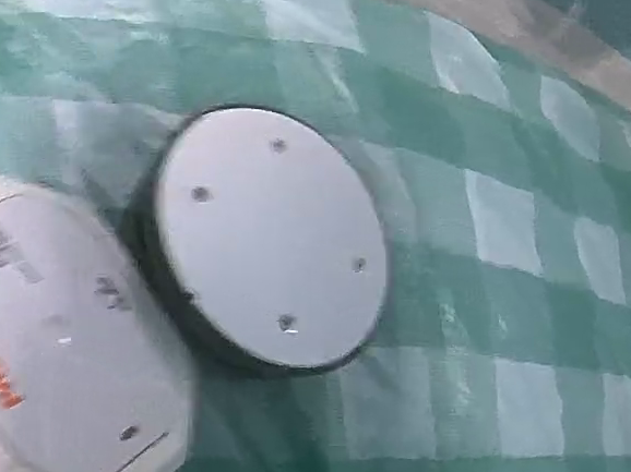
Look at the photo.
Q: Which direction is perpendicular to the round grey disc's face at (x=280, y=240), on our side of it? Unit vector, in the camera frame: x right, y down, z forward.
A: [0.55, -0.29, -0.78]
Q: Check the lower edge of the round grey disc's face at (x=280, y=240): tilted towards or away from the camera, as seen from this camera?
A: towards
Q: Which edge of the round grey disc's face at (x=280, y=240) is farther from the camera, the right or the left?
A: right
